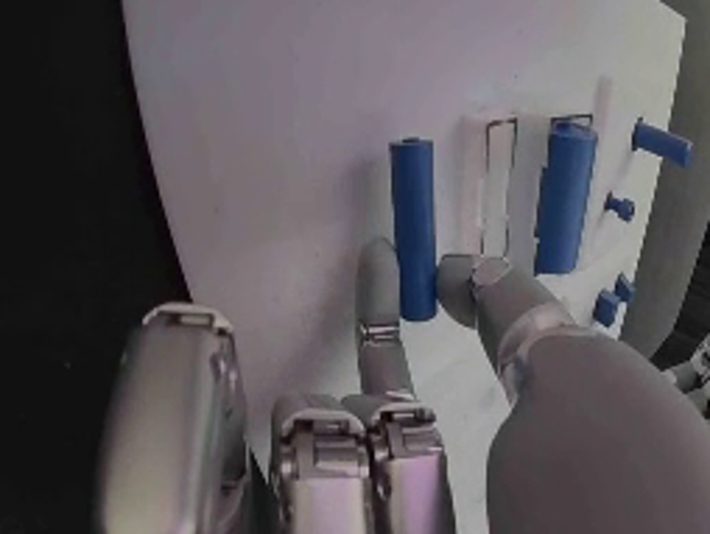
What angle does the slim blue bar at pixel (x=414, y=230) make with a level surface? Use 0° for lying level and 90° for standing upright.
4 degrees
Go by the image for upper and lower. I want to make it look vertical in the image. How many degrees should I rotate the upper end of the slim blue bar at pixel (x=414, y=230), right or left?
turn it 3 degrees right
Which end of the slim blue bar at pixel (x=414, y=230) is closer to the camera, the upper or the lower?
the upper end
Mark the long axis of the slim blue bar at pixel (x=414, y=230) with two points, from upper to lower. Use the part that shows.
(x=410, y=138) and (x=419, y=320)
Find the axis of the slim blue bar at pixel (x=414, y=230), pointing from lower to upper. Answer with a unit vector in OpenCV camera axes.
[-0.14, -0.92, -0.37]
